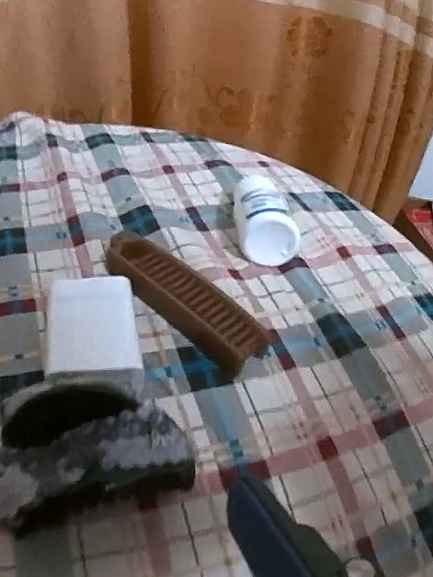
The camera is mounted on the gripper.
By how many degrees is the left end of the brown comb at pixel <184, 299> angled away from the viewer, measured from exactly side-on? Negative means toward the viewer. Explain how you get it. Ends: left <110, 239>; right <255, 361>
Axis, right to left (right, down, forward): [-0.72, -0.56, 0.41]
Result: 28
